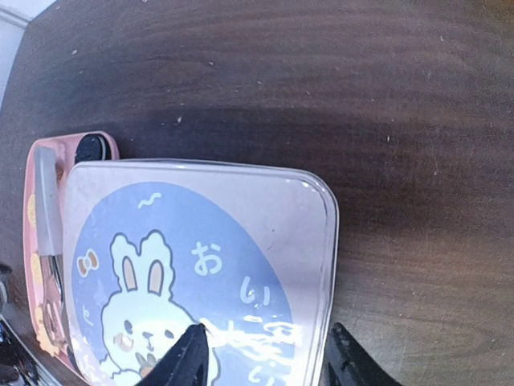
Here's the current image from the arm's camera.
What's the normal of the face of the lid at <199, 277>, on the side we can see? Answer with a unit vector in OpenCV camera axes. [-0.29, -0.05, -0.95]
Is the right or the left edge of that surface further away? left
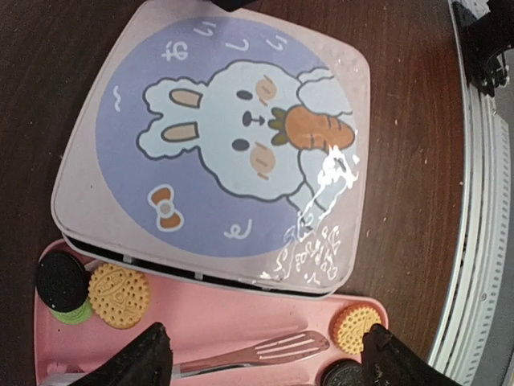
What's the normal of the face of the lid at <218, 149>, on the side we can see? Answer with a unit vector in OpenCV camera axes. [0.19, -0.17, -0.97]
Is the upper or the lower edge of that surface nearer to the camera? lower
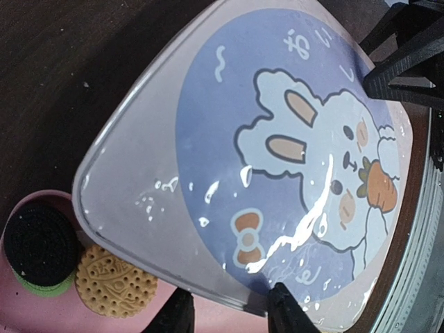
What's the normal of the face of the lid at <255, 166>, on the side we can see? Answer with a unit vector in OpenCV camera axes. [0.37, -0.09, -0.93]
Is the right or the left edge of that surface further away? right
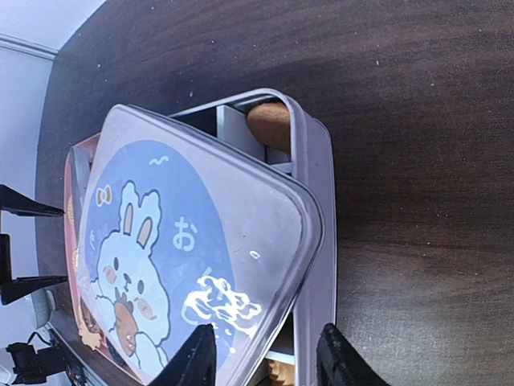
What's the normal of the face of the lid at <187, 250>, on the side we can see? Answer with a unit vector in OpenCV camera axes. [-0.50, -0.06, -0.86]
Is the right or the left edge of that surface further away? left
